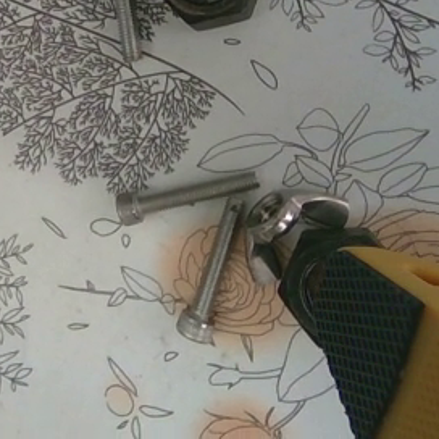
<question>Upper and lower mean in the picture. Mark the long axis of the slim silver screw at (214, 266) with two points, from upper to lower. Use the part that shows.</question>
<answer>(237, 196) and (191, 339)</answer>
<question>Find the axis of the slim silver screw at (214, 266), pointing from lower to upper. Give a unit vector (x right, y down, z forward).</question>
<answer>[0.33, -0.94, -0.12]</answer>
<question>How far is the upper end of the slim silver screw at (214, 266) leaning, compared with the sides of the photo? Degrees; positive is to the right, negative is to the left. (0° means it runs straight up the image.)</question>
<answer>18</answer>
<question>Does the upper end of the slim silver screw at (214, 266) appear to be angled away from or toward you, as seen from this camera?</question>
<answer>Toward me.</answer>
